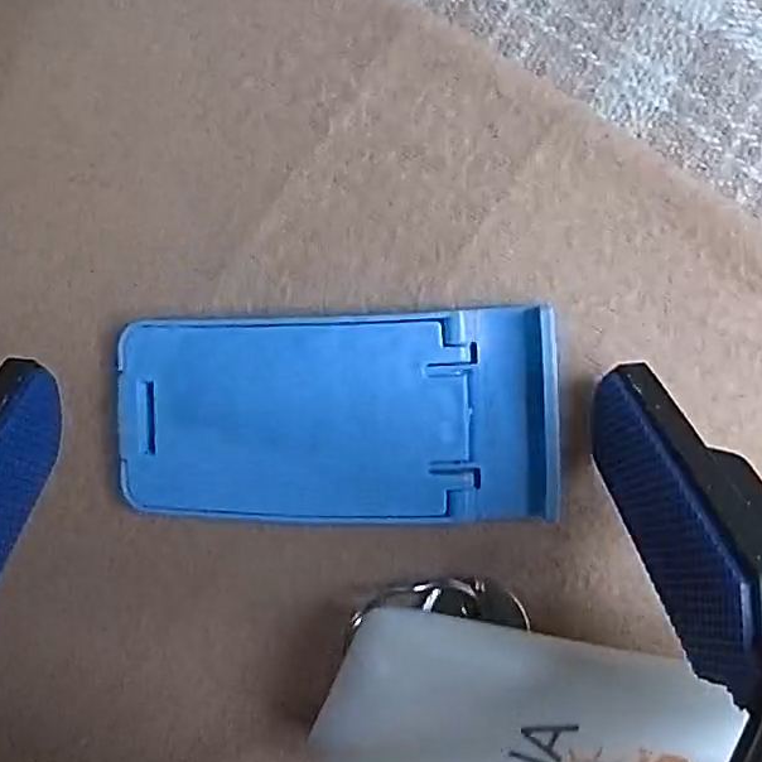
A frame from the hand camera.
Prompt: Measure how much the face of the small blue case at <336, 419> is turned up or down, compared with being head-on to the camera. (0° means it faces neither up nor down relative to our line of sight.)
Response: down by 7 degrees

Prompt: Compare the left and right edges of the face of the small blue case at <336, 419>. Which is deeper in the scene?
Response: left

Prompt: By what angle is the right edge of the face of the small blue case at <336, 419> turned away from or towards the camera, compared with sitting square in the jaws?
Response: towards by 12 degrees

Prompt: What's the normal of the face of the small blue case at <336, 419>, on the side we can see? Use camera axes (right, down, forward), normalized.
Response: (-0.14, 0.07, -0.99)

